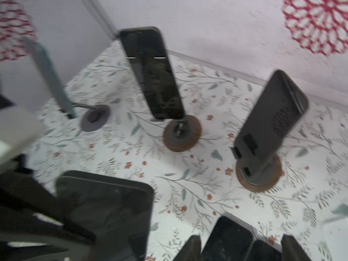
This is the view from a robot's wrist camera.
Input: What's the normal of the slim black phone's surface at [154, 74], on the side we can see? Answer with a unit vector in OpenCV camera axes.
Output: x=-0.38, y=0.57, z=-0.72
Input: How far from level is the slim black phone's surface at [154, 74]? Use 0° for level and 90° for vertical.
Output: 66°
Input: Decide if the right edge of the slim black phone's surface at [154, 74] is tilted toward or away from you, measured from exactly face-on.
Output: toward me
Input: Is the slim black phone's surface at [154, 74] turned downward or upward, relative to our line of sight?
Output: downward
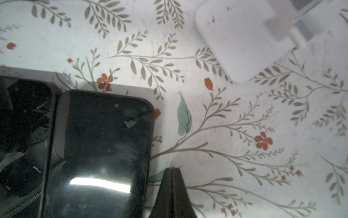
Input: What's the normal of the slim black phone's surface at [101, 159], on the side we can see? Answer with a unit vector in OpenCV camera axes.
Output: x=0.03, y=0.01, z=-1.00
